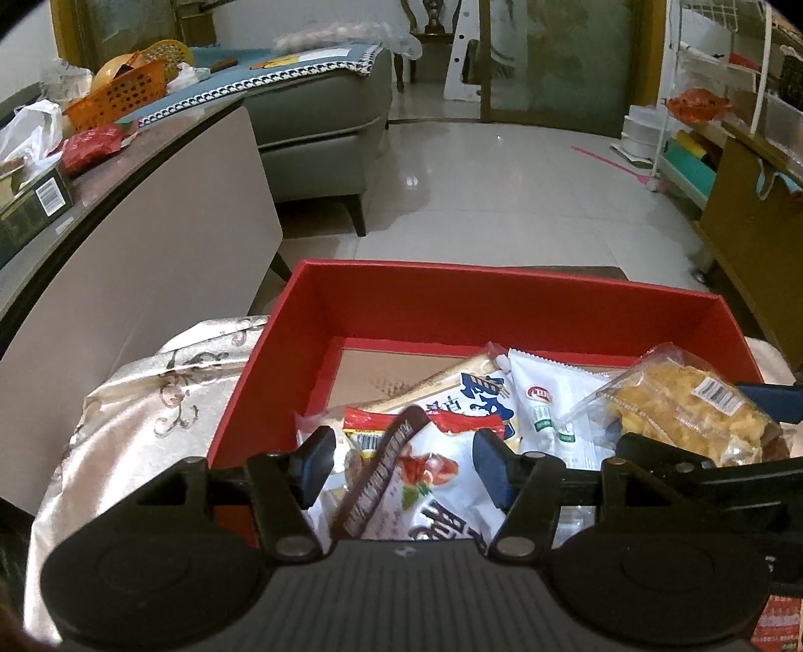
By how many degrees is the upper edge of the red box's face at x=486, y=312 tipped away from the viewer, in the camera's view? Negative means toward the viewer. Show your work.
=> Normal (right, down, forward): x=-0.14, y=0.70, z=-0.70
Result: -42
